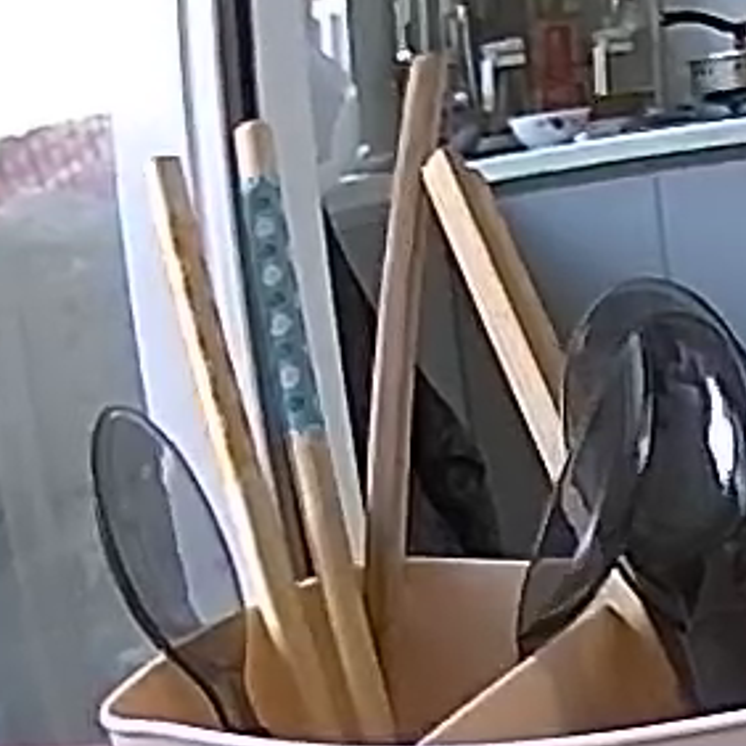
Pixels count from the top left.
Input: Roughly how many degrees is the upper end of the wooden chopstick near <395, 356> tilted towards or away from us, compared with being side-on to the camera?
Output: Away by 19°
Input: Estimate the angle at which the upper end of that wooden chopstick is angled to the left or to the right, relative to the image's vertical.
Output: Right by 4°
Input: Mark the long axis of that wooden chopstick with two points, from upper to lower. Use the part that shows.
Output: <429, 53> and <382, 662>
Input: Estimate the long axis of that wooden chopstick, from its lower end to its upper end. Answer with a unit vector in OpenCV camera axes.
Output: [0.03, -0.95, 0.31]
